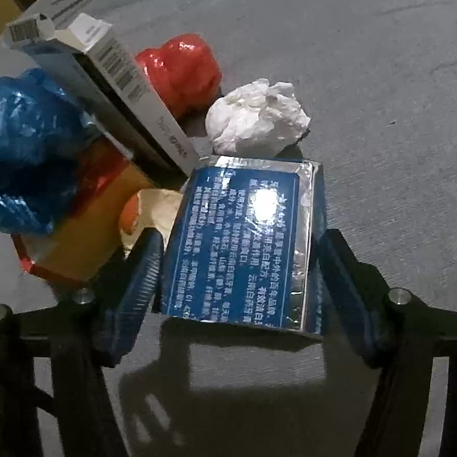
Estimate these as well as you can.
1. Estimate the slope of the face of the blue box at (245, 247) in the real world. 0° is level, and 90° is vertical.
9 deg
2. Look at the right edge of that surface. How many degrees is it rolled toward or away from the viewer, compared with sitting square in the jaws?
5 deg toward the viewer
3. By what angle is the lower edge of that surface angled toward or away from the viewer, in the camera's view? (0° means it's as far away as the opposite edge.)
16 deg toward the viewer
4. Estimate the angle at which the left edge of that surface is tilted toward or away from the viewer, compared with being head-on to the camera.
4 deg away from the viewer
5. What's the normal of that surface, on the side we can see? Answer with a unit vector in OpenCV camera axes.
(-0.11, -0.32, -0.94)
